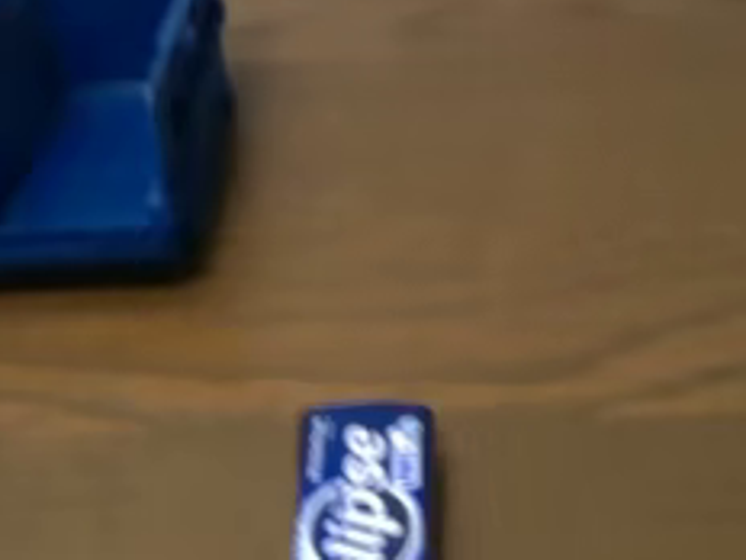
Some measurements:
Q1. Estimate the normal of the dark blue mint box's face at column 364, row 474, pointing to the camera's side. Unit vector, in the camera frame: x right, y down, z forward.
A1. [-0.06, -0.73, -0.68]

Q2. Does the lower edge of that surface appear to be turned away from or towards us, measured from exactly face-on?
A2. towards

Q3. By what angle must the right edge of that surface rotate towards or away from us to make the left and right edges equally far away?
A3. turn it 5 degrees away from us

